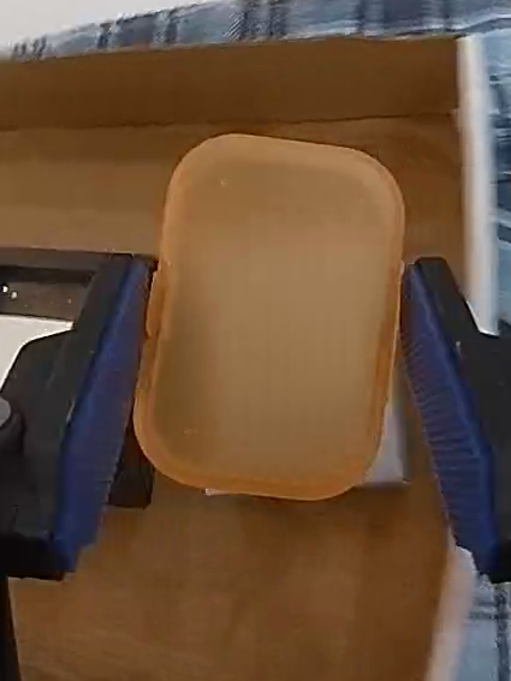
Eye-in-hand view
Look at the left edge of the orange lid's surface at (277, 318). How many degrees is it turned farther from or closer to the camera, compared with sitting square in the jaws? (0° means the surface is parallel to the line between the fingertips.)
farther by 3 deg
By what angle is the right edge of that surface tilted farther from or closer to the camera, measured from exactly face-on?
closer by 2 deg
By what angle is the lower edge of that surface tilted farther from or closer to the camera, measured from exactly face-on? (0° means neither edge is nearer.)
farther by 8 deg
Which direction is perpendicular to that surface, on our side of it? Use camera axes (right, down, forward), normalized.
[-0.06, 0.16, -0.99]
